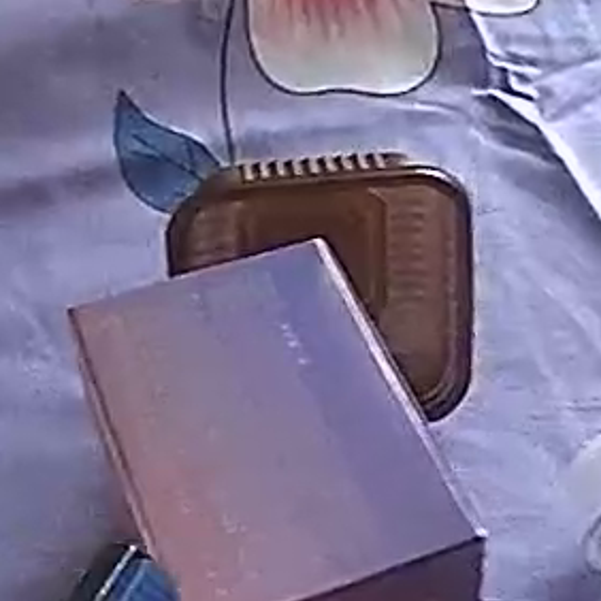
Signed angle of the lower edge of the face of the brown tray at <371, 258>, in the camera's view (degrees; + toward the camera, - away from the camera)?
-27
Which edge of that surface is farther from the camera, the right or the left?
the right edge
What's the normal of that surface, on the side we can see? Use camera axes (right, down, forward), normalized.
(0.08, 0.48, -0.87)
